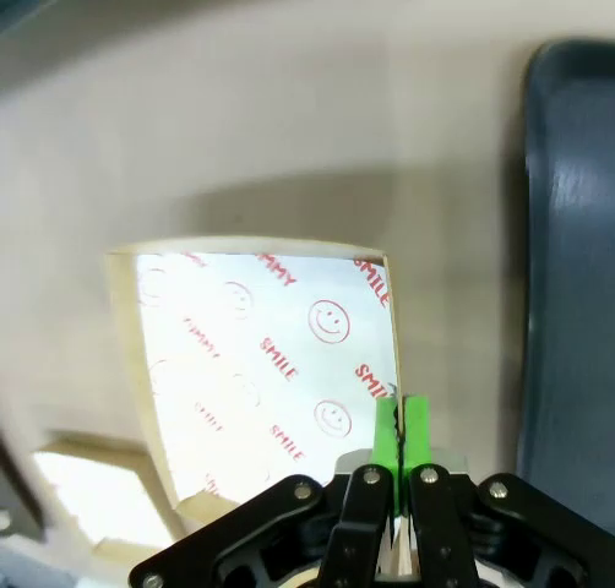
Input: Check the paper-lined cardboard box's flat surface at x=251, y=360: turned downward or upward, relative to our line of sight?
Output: down
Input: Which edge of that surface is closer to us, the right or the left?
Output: right
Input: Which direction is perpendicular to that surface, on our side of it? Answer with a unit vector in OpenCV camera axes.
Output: x=-0.25, y=0.32, z=-0.91
